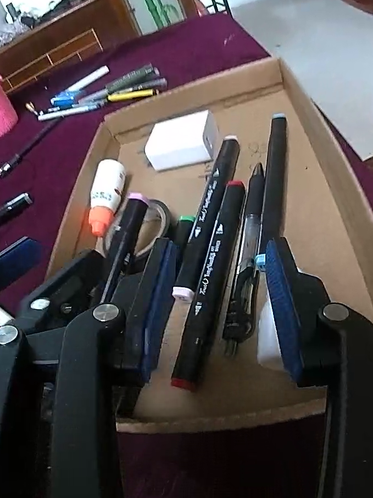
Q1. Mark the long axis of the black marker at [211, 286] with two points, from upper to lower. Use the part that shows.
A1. [239, 181] and [182, 388]

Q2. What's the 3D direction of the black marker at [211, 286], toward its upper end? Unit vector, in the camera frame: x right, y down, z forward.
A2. [0.28, -0.85, 0.44]

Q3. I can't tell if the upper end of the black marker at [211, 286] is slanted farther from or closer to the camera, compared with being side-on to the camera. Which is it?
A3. Farther.

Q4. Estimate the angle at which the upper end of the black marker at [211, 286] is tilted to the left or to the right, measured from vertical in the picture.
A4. Right by 15 degrees.

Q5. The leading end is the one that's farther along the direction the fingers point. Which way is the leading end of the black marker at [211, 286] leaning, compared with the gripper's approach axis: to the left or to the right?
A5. Right.

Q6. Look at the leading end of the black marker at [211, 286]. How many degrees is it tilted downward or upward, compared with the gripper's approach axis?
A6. Up by 33 degrees.

